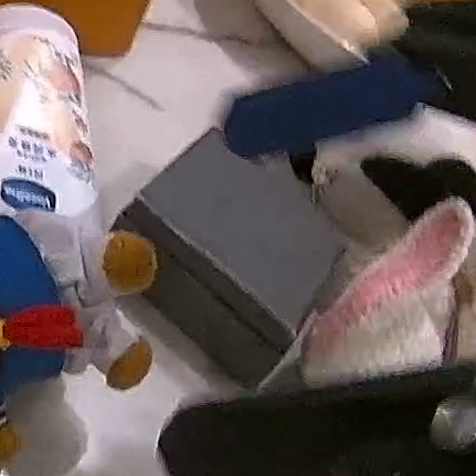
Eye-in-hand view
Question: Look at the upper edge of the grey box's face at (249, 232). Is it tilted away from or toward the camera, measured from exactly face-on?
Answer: away

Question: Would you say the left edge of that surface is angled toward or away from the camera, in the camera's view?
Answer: toward

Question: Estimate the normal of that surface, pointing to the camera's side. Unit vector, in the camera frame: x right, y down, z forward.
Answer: (0.48, -0.64, -0.59)

